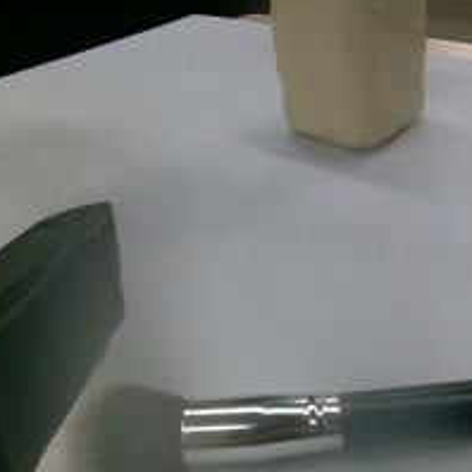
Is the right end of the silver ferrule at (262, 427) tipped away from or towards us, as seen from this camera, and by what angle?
towards by 6°

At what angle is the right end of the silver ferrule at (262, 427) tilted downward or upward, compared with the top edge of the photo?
up by 3°

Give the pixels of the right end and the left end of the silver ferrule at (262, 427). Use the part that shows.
(341, 423) and (181, 431)

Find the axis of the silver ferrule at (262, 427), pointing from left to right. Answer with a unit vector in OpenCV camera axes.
(0.99, -0.03, -0.15)

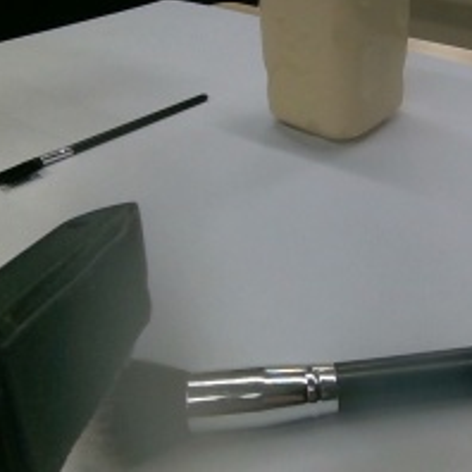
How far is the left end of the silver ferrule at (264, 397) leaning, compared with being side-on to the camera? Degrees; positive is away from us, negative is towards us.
3

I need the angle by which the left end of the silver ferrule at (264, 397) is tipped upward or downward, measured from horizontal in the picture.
down by 9°

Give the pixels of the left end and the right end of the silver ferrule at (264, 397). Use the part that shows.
(187, 409) and (336, 387)

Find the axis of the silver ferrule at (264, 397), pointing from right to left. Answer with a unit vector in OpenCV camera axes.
(-0.99, 0.10, 0.08)

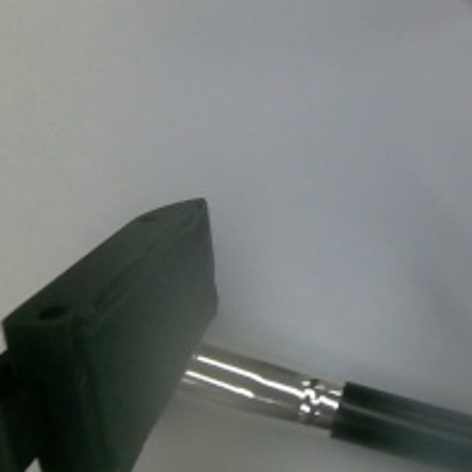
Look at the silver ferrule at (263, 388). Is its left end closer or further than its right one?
further

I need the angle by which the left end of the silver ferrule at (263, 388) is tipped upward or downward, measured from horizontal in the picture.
up by 17°

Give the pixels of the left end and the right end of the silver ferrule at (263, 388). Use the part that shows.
(188, 365) and (336, 410)

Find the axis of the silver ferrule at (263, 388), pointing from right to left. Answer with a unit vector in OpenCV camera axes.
(-0.91, -0.28, 0.32)

